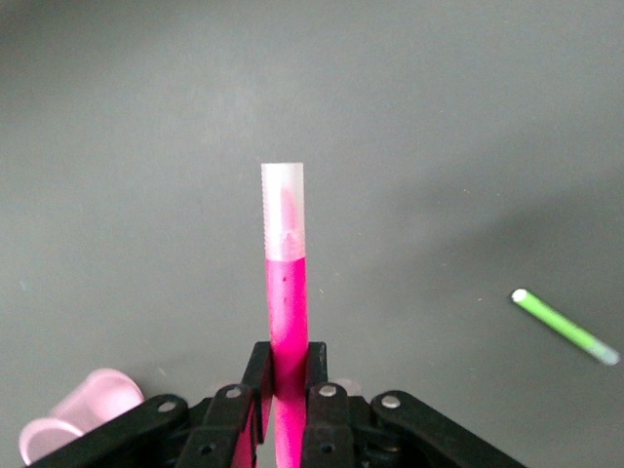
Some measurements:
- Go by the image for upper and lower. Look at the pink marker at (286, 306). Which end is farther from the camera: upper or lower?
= Lower.
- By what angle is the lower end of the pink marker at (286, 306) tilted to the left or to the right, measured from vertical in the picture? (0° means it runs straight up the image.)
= 3 degrees right.
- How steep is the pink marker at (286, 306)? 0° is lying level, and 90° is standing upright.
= 6 degrees.
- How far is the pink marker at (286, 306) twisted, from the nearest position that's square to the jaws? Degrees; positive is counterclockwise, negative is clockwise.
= 1
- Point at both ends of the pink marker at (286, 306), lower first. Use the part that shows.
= (294, 467) and (280, 163)
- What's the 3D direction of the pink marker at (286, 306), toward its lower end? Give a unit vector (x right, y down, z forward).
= [0.03, 0.99, 0.14]
